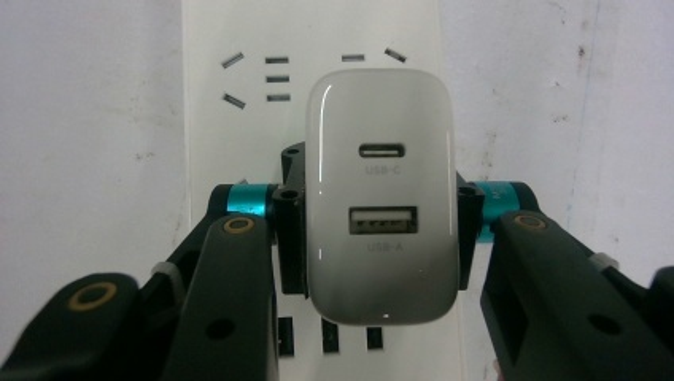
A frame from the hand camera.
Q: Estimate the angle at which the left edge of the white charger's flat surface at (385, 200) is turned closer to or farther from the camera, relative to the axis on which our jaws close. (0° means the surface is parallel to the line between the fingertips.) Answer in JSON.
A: {"direction": "none", "degrees": 0}
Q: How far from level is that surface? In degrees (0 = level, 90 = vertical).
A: 4 degrees
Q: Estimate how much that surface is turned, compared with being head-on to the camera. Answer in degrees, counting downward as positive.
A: 0
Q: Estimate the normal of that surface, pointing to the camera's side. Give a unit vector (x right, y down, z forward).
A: x=0.01, y=-0.02, z=-1.00
